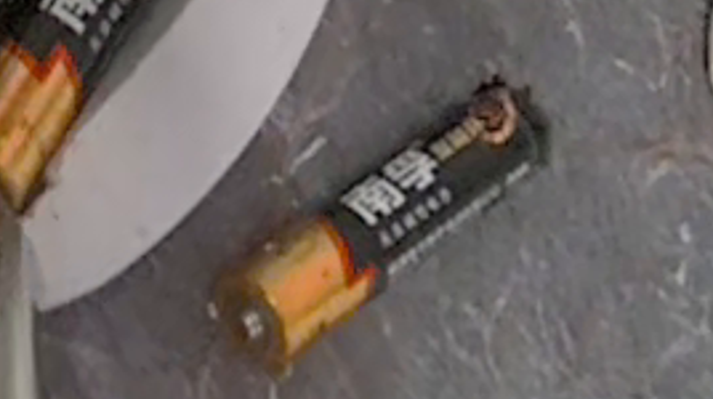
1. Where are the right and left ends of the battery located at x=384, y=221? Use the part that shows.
x=535, y=106 and x=235, y=335
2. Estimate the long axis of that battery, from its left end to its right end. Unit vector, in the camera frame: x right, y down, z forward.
x=0.65, y=-0.46, z=0.60
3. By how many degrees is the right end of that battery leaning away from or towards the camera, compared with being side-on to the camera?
38° away from the camera
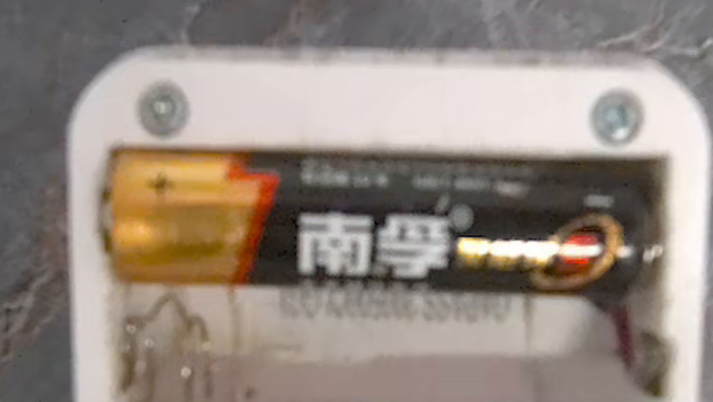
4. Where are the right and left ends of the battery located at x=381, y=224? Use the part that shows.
x=659, y=236 and x=106, y=212
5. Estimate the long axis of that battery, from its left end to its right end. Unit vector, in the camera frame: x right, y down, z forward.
x=1.00, y=0.04, z=0.02
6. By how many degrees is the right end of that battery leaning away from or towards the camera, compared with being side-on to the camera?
3° away from the camera
